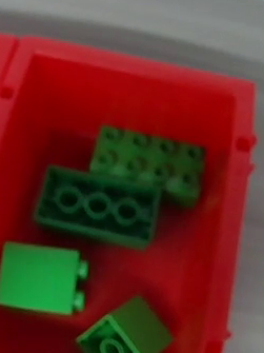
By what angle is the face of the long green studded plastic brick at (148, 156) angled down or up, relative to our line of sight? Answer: up by 19 degrees
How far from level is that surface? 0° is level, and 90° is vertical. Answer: 5 degrees
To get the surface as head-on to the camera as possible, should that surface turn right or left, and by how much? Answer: turn it left by 3 degrees
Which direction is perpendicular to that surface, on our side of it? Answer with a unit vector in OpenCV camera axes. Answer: x=0.01, y=-0.28, z=-0.96
